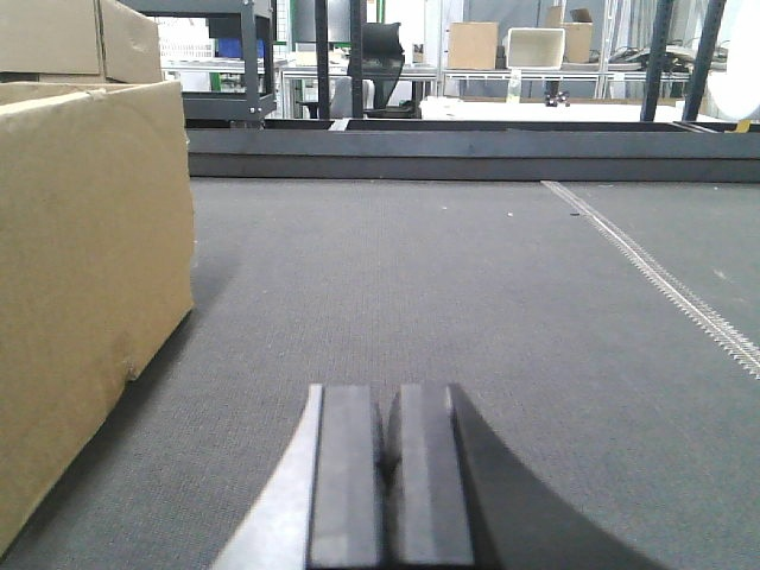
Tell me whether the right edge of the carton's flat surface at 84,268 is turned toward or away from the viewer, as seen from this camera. away
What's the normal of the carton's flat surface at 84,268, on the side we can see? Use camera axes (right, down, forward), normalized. [1.00, 0.06, 0.00]
